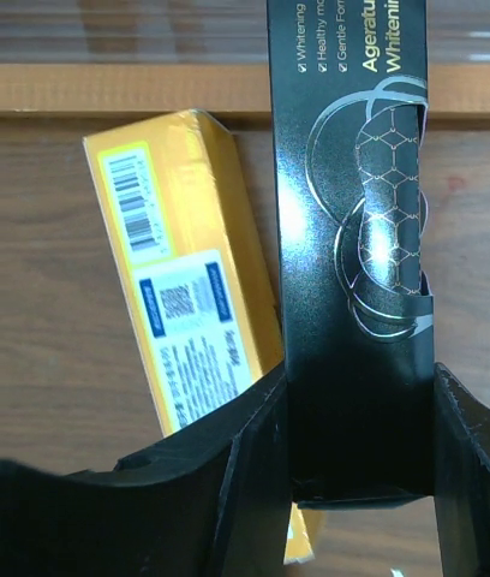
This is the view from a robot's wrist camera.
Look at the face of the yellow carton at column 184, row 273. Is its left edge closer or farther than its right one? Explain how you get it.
Normal (right, down, forward): x=-0.32, y=0.06, z=-0.95
Result: farther
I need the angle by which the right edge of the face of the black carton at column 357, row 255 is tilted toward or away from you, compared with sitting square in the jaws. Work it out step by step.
Normal (right, down, forward): x=-0.26, y=0.06, z=-0.96
Line between the fingertips: x=0.96, y=0.00, z=-0.28
Result: 1° away
